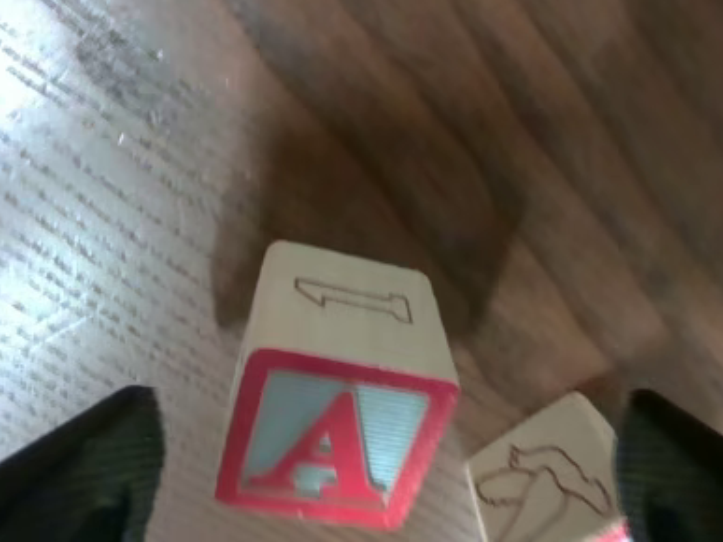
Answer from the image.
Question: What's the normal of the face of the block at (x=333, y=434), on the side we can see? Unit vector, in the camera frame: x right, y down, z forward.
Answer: x=0.03, y=0.47, z=-0.88

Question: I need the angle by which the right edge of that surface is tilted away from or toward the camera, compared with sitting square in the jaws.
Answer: Away by 4°.

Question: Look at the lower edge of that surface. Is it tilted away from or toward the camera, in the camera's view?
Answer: Away.

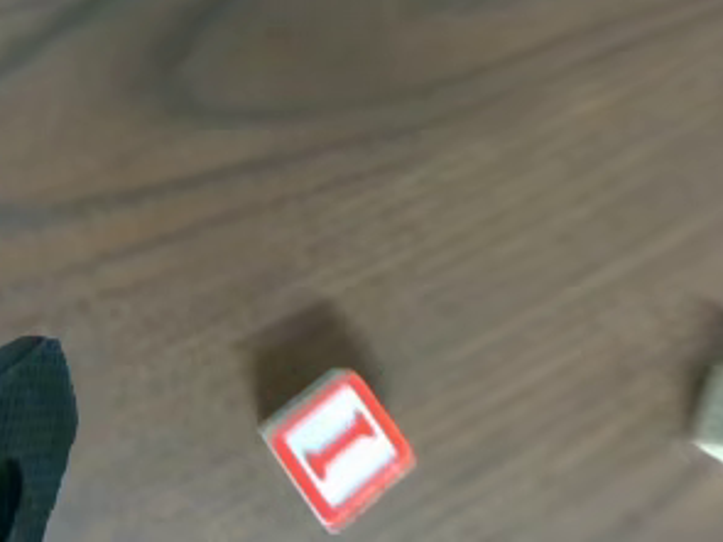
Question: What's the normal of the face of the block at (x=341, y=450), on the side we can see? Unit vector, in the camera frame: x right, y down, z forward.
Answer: x=0.20, y=-0.12, z=-0.97

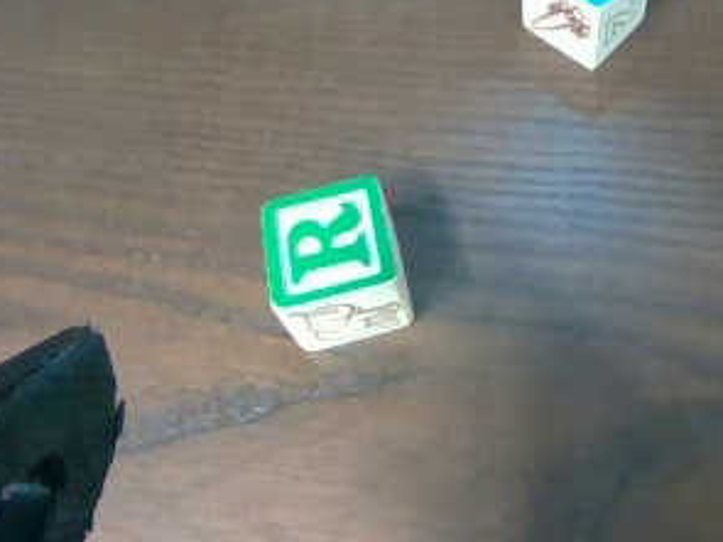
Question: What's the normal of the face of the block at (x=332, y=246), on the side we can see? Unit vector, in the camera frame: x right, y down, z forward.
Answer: x=-0.19, y=-0.37, z=-0.91

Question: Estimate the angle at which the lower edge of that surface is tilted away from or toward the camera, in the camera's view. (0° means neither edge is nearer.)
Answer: Toward by 24°.

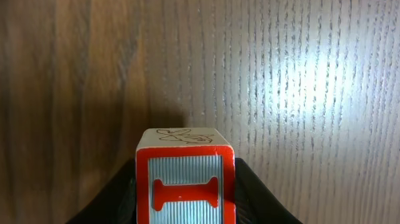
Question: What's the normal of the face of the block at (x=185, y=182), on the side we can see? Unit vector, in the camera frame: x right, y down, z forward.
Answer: x=0.17, y=0.12, z=-0.98

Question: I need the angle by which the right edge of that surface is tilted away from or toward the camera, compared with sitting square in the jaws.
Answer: Away by 6°.

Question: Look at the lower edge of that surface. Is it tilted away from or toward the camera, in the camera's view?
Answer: Away.

